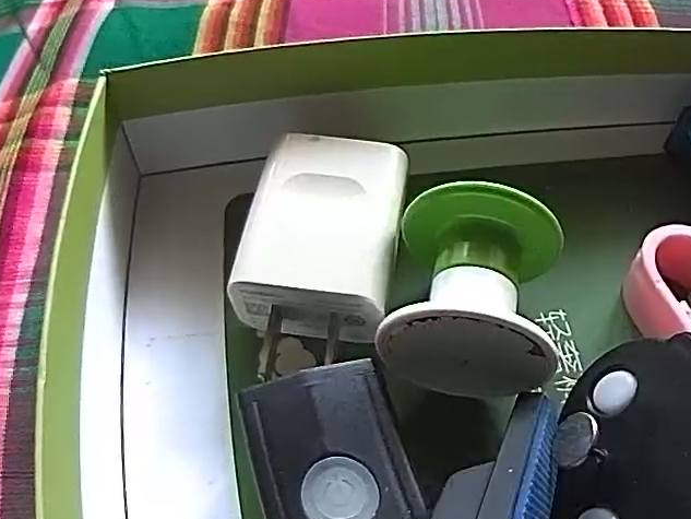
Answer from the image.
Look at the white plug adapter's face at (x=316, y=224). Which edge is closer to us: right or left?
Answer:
The right edge.
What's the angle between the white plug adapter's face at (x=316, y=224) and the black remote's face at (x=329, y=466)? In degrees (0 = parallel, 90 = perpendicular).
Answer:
3°.
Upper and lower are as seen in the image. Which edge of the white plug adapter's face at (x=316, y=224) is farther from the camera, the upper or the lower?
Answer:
The upper edge.
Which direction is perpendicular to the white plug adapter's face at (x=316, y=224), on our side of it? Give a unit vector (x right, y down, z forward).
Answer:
(-0.09, -0.54, -0.84)
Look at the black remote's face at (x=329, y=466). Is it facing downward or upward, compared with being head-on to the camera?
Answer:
Upward.
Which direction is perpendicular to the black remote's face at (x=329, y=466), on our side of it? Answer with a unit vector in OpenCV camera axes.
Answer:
(-0.05, -0.57, -0.82)
